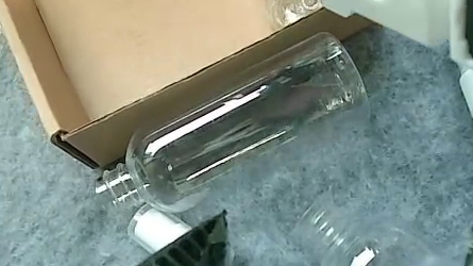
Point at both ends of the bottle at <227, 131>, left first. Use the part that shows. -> <106, 206> and <348, 55>
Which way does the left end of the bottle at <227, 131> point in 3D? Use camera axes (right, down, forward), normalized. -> x=-0.85, y=0.53, z=-0.02
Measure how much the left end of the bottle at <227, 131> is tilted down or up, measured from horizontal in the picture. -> 32° down
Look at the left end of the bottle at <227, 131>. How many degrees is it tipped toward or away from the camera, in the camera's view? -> 0°
